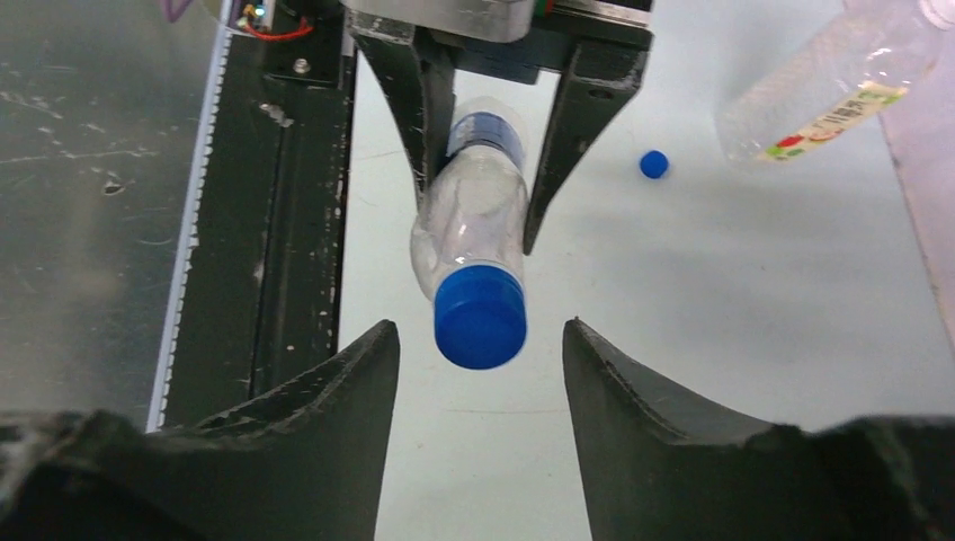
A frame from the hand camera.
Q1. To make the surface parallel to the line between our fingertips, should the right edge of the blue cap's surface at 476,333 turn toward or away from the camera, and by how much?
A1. turn it toward the camera by 1 deg

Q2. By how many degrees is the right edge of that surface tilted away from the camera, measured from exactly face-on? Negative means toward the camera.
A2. 1

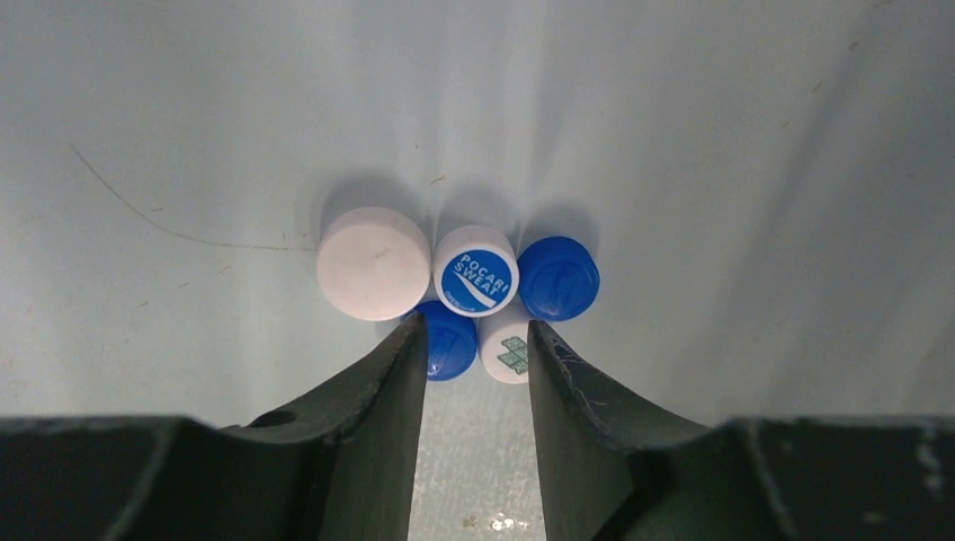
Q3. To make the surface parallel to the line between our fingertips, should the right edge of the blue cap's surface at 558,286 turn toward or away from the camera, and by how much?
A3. turn it toward the camera by 3 deg

